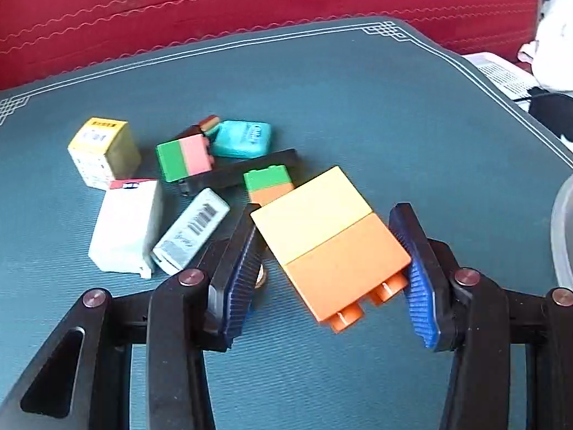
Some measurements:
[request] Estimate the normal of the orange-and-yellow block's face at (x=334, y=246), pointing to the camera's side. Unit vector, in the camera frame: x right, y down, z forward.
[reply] (-0.10, -0.39, -0.92)
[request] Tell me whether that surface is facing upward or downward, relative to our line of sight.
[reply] up
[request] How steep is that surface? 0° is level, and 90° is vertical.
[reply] 14 deg
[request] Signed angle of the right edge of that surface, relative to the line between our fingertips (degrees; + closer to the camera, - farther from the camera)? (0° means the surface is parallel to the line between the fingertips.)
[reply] 1
